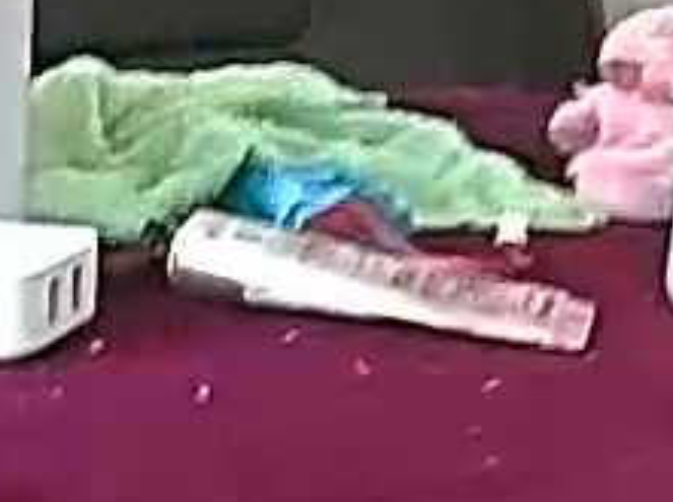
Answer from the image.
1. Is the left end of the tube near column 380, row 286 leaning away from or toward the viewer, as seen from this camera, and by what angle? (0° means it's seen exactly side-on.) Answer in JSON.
{"direction": "away", "degrees": 3}
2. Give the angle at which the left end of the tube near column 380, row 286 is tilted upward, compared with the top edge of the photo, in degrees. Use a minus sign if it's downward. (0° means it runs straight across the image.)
10
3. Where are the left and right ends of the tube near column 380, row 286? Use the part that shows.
column 164, row 254 and column 595, row 328
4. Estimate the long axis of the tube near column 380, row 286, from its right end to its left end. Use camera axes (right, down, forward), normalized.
x=-0.98, y=-0.19, z=0.07
